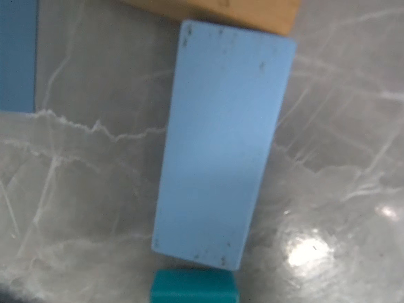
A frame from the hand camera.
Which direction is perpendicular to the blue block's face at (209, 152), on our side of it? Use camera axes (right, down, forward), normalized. [-0.07, 0.07, -1.00]
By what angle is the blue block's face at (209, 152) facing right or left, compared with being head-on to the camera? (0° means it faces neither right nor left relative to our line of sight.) left by 2 degrees
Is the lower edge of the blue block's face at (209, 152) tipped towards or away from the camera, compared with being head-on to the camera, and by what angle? away by 4 degrees
